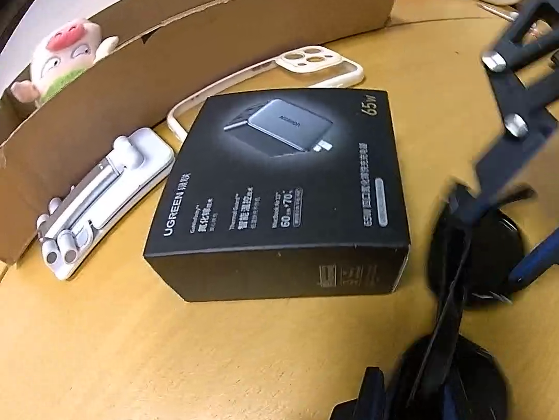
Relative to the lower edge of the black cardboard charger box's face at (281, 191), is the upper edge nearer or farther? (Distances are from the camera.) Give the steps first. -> Normal (right, down, forward): x=-0.10, y=-0.62, z=-0.78
Result: Farther
